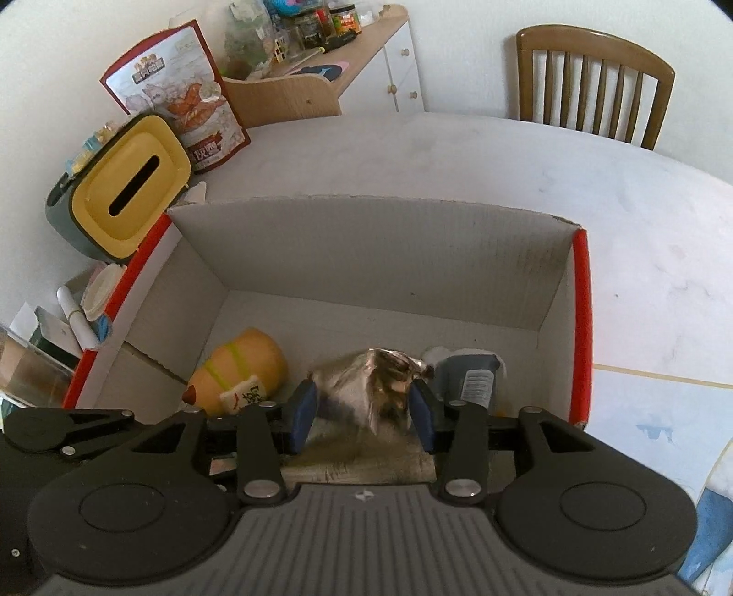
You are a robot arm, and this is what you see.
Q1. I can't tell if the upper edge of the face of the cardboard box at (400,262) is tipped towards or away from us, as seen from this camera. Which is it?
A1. towards us

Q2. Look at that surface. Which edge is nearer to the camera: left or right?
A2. the right edge

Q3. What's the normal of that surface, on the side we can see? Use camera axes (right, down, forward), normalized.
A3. (-0.28, 0.79, -0.54)

